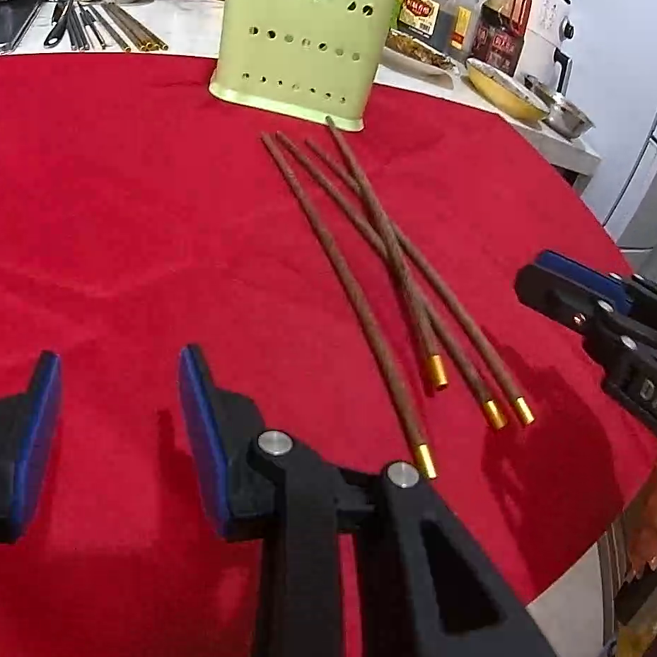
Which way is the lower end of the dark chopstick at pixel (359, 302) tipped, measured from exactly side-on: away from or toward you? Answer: toward me
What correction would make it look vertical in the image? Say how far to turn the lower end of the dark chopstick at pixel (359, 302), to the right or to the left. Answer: turn it 26° to the left
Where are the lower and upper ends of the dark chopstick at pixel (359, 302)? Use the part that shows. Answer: (430, 479) and (262, 134)
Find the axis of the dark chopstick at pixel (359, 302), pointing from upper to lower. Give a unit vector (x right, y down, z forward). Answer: (0.36, 0.81, -0.45)
